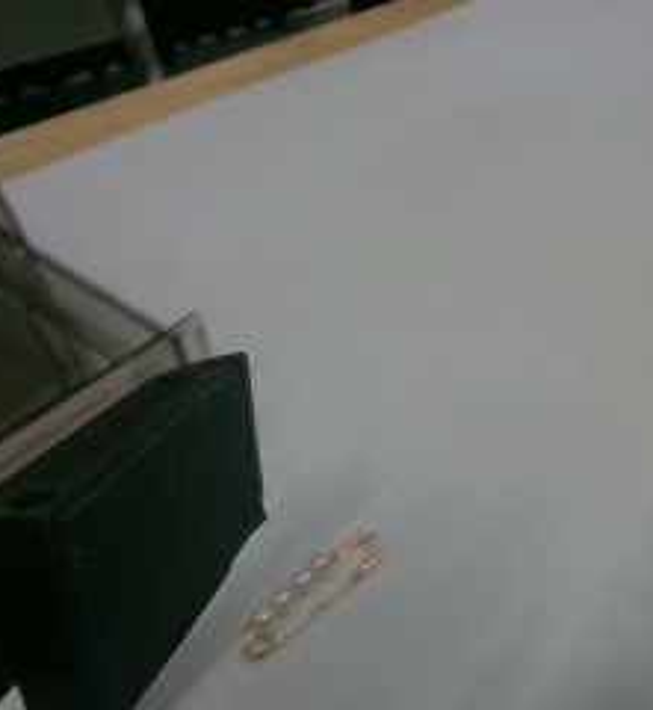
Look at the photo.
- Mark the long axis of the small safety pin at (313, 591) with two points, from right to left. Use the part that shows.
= (379, 537) and (240, 651)
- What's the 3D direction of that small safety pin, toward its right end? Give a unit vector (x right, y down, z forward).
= (0.80, -0.49, 0.35)
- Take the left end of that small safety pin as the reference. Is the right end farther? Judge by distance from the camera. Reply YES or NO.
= YES
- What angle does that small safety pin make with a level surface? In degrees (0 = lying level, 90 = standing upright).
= 0 deg
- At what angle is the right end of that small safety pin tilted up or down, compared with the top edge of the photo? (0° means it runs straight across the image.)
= 39 deg up
